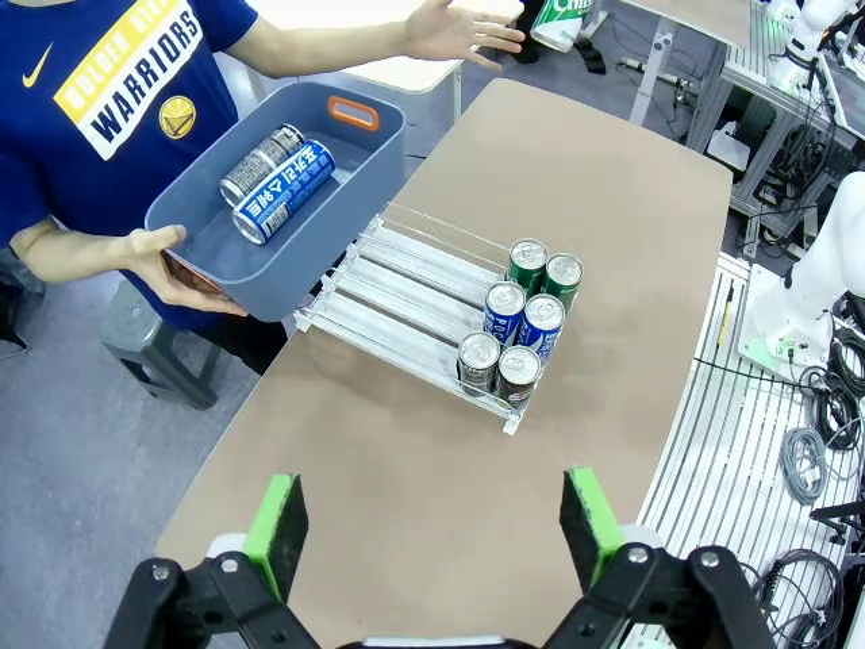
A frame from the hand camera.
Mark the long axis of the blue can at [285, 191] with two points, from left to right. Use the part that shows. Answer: [241, 232] and [329, 151]
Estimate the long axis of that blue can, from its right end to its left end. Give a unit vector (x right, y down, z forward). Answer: x=-0.57, y=0.73, z=-0.38
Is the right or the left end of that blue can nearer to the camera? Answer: left
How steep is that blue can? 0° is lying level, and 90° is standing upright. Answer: 2 degrees
